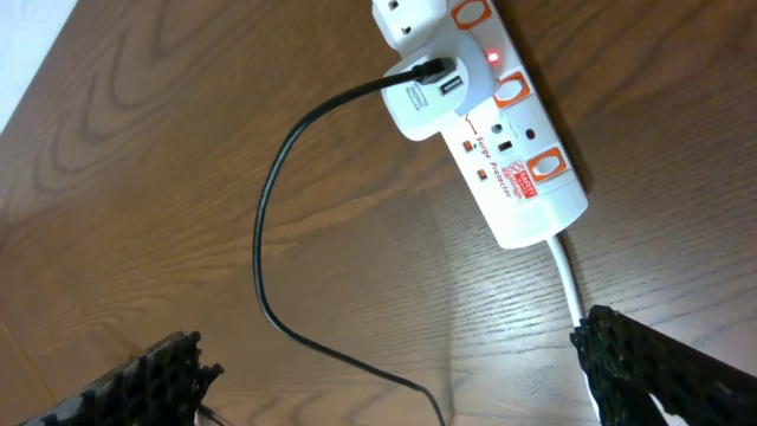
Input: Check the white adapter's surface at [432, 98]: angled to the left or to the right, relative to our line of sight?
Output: to the left
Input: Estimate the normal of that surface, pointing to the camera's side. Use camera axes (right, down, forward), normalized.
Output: [-0.41, 0.39, -0.83]
